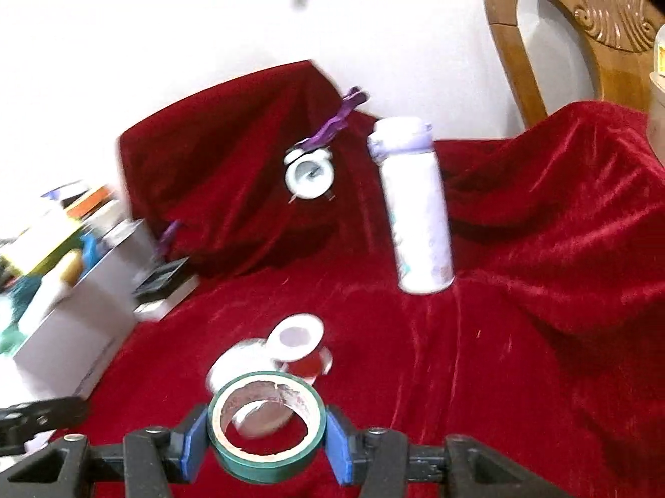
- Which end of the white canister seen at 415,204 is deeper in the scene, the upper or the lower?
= The lower end.
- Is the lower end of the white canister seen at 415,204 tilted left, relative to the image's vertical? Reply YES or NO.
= NO
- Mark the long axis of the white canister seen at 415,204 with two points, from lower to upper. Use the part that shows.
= 428,294 and 397,116
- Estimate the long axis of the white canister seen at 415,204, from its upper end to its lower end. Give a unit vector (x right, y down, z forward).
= x=0.21, y=0.94, z=0.26
